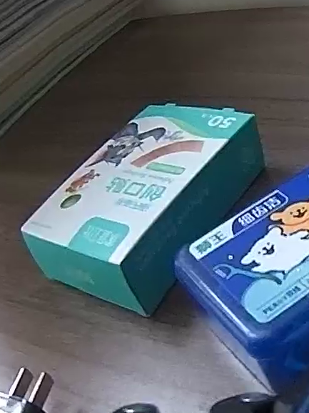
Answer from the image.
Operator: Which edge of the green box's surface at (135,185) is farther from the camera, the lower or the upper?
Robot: upper
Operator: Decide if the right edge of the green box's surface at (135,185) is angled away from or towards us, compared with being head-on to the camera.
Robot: towards
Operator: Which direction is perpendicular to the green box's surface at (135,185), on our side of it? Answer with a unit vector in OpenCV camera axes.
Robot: (-0.34, -0.75, -0.56)
